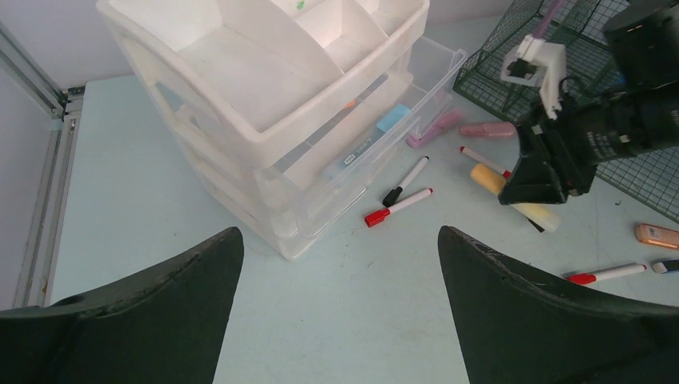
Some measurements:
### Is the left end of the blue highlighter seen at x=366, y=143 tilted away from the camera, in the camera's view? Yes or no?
No.

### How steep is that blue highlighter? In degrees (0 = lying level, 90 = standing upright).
5 deg.

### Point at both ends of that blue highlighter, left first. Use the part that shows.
x=327, y=178 and x=407, y=106

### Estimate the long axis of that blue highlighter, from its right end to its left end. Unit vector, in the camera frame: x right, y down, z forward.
(-0.70, 0.65, -0.29)

